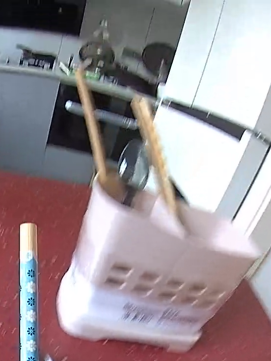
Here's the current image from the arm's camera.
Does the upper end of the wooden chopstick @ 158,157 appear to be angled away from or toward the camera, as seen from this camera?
Away from the camera

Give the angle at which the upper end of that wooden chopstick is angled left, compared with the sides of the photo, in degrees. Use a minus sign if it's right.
17

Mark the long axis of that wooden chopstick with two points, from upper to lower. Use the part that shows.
136,96 and 174,221

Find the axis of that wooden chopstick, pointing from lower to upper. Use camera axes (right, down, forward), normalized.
[-0.23, -0.96, 0.12]

